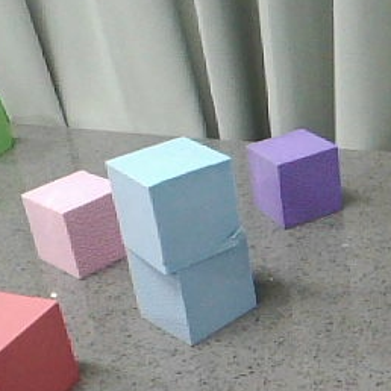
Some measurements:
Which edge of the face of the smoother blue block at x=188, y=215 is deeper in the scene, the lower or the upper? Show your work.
Normal (right, down, forward): [0.54, 0.27, -0.80]
Result: the lower edge
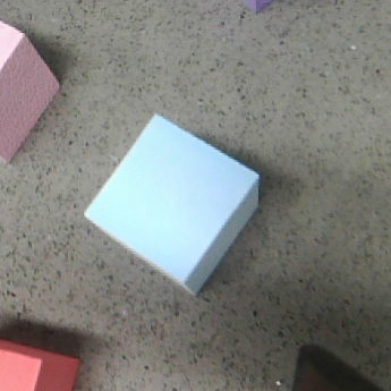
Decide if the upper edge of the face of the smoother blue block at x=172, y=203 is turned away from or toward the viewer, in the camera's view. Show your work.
Normal (right, down, forward): [-0.08, -0.27, -0.96]
Result: away from the viewer
